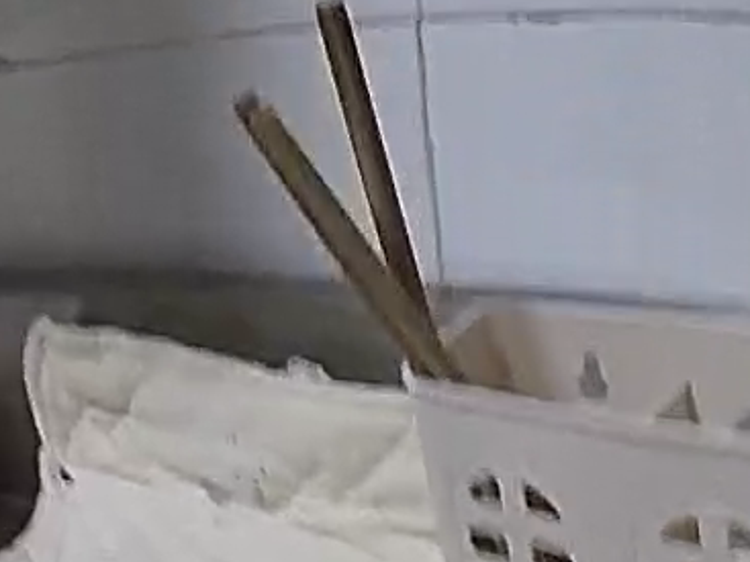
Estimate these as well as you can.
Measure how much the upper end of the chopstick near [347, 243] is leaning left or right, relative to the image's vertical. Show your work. Ends: upper [243, 98]; lower [453, 389]
Result: Left by 36°.
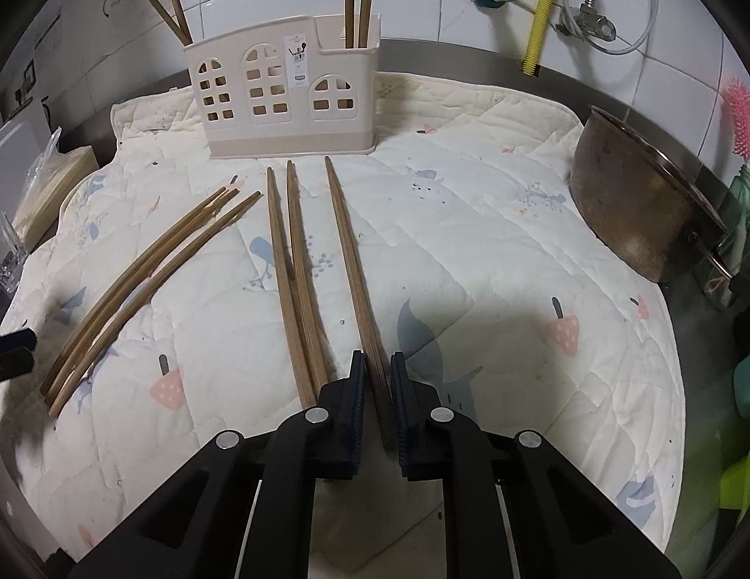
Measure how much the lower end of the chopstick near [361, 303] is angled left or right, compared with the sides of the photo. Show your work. Ends: lower [396, 449]; upper [329, 155]
Result: Right by 13°.
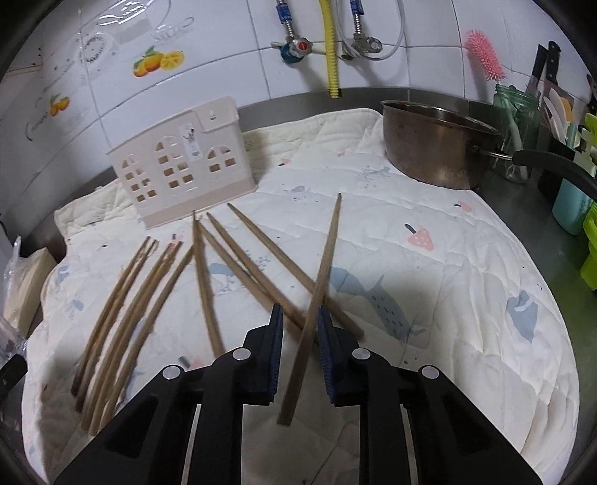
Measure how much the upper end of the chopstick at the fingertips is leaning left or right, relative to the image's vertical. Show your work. Ends: upper [341, 194]; lower [282, 425]
Result: Right by 14°.
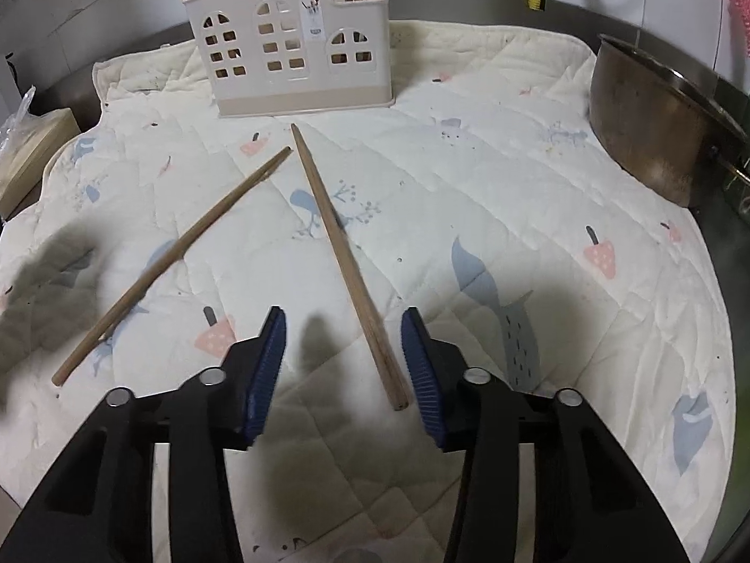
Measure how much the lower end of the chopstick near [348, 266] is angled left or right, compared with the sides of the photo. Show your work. Ends: lower [404, 408]; upper [293, 123]
Result: Right by 21°.
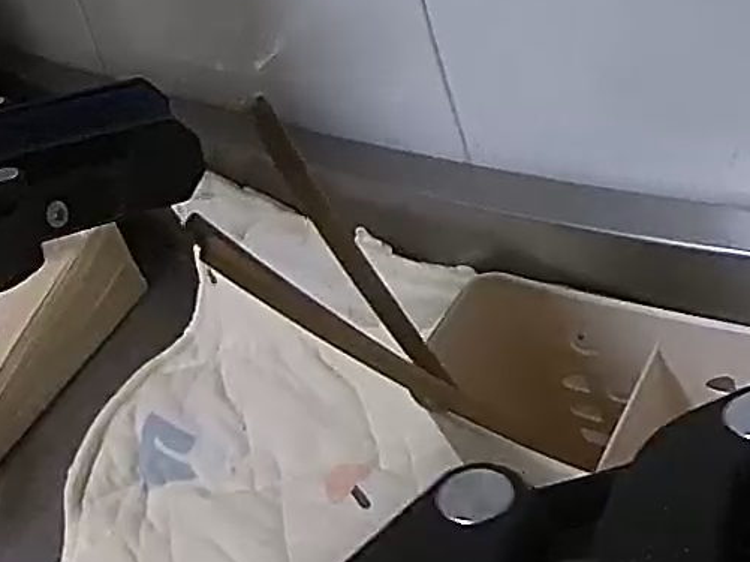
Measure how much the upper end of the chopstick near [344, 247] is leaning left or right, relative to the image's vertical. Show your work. Ends: upper [253, 99]; lower [446, 386]
Result: Left by 34°.
